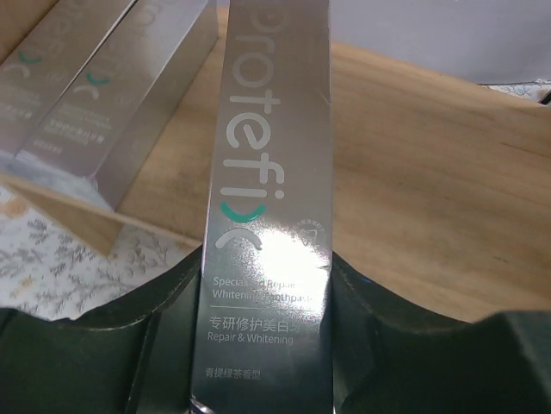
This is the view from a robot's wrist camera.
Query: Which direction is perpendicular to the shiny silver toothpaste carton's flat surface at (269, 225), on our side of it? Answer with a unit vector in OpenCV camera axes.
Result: (0.03, -0.28, -0.96)
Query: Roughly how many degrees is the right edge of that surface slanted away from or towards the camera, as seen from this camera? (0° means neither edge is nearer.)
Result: 1° away from the camera.
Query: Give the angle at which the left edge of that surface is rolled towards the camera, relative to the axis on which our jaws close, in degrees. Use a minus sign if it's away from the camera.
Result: 1
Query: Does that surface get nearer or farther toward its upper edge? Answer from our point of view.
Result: Farther.
